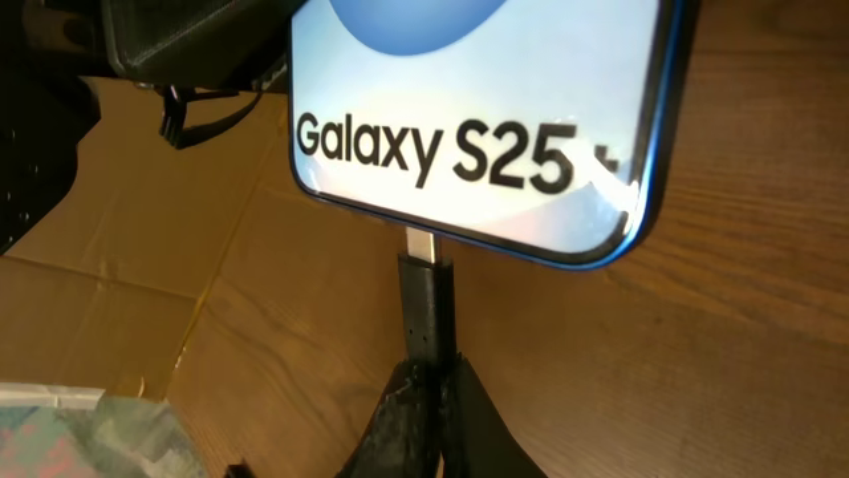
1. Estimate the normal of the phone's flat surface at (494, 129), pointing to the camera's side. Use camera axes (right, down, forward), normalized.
[-0.59, 0.15, -0.80]
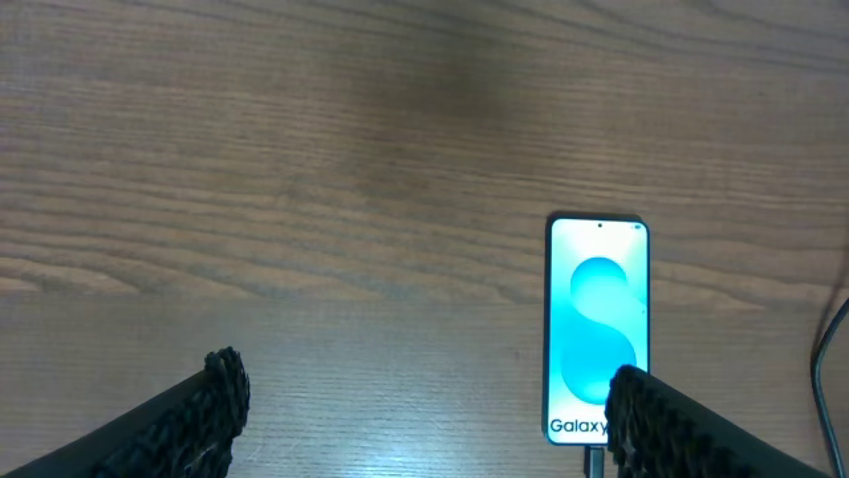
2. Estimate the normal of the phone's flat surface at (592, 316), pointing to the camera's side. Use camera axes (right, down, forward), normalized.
[0.06, -0.08, -0.99]
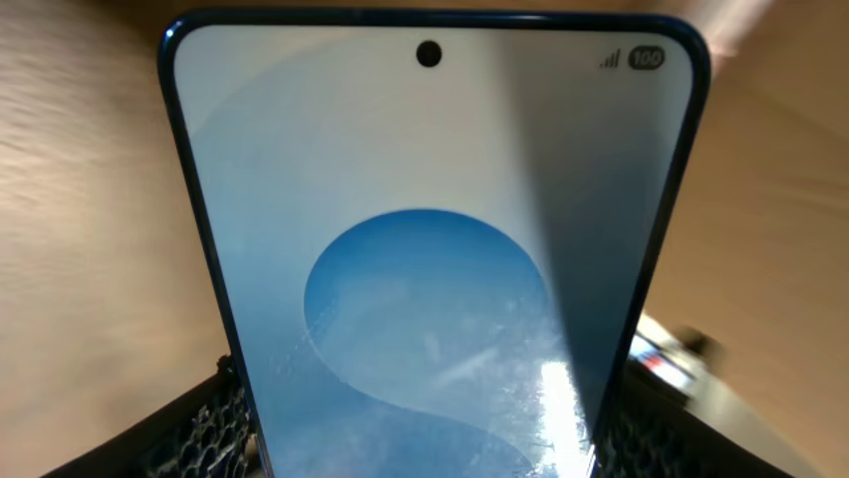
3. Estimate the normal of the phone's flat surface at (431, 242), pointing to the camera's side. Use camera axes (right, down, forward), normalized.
[-0.06, 0.40, -0.91]
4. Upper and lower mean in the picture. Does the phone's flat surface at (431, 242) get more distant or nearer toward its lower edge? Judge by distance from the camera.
More distant.
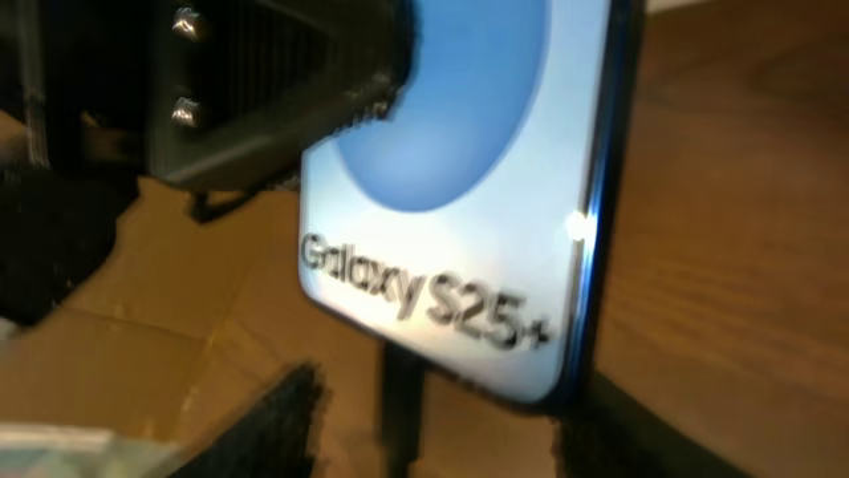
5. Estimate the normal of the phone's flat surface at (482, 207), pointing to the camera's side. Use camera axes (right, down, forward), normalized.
[-0.70, 0.05, -0.71]
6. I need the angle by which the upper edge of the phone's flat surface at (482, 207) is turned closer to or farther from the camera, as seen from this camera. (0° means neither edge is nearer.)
0°.
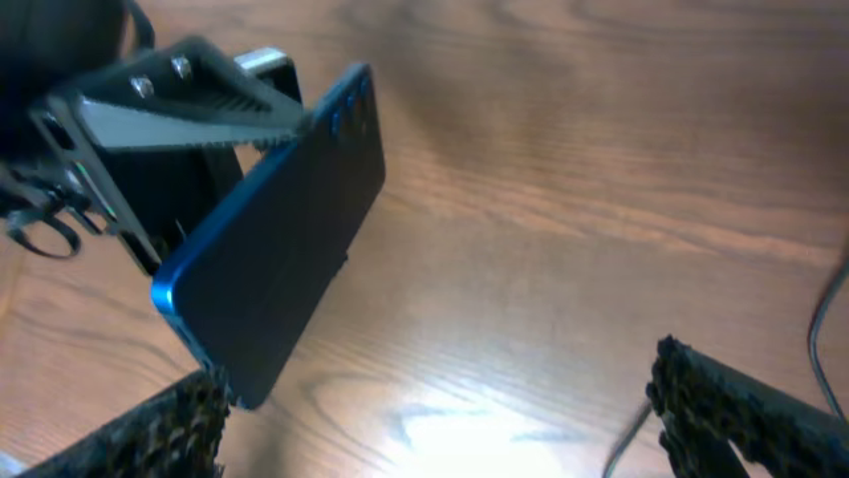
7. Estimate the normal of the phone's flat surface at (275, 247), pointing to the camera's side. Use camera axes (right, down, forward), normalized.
[0.96, 0.14, -0.24]
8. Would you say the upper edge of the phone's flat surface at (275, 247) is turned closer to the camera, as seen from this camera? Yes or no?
Yes.
